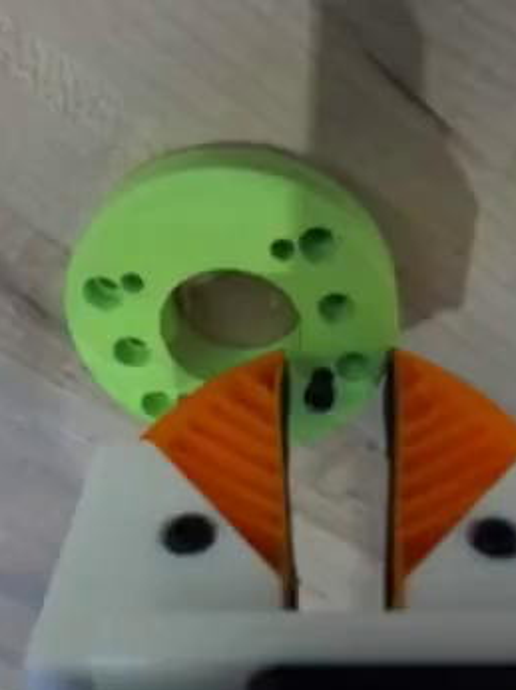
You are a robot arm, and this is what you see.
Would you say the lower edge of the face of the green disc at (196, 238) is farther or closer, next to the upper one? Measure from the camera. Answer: farther
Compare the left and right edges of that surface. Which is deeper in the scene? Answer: the left edge
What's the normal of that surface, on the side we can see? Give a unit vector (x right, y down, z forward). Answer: [-0.10, 0.56, -0.82]
